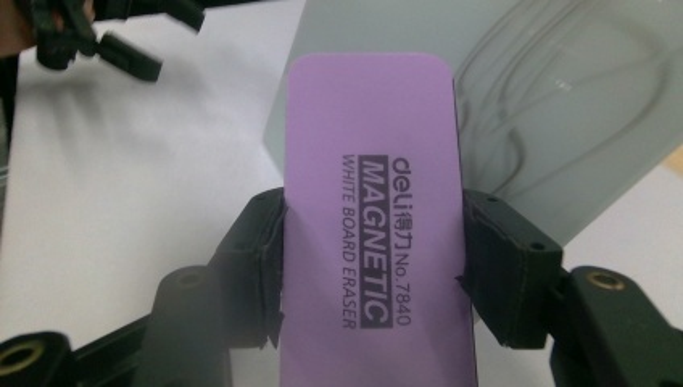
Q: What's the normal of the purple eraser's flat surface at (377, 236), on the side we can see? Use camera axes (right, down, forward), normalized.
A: (-0.05, -0.15, -0.99)
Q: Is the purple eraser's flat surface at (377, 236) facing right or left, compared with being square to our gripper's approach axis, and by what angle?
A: Left by 4 degrees.
